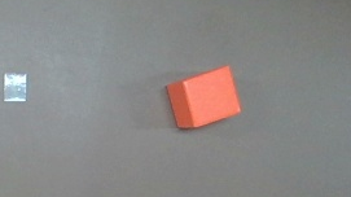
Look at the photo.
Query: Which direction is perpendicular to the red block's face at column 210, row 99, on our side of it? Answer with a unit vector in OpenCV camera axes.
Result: (0.35, -0.04, -0.94)
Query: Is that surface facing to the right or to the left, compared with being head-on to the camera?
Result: right
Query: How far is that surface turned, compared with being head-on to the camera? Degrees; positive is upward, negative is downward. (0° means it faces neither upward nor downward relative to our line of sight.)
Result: 2
